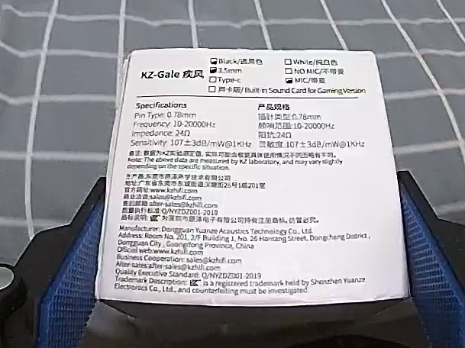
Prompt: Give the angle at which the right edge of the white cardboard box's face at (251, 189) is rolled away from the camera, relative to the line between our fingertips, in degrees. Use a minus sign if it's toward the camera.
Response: 0

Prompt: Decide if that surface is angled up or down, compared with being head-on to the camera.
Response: up

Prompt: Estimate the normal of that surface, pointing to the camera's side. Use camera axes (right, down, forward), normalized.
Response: [-0.01, -0.40, -0.92]

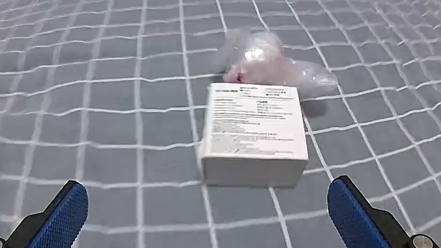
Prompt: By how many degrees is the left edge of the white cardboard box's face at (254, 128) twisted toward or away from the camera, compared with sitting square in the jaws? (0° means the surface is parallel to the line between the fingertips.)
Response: away by 1°

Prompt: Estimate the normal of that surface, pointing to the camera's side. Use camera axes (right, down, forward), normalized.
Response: [0.03, -0.62, -0.79]

